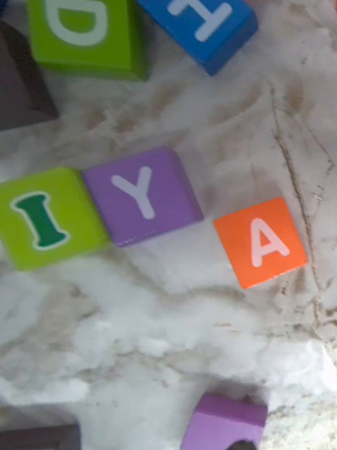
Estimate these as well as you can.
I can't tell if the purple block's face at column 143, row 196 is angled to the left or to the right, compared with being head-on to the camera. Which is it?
Left.
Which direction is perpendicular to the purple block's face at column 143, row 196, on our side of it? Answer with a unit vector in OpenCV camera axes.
[-0.30, 0.06, -0.95]
